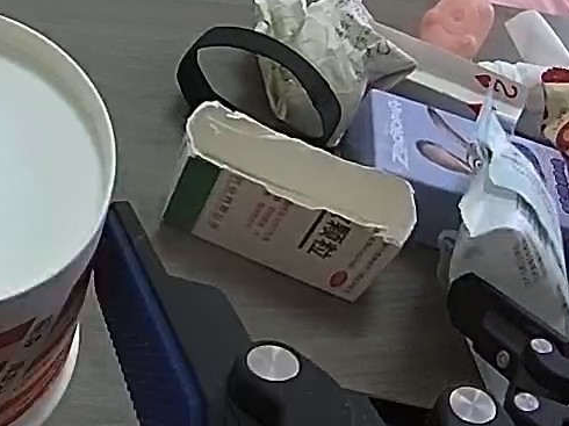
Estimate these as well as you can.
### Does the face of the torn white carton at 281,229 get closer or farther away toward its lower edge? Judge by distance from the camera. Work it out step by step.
Normal (right, down, forward): (-0.17, 0.68, -0.71)
Result: farther away

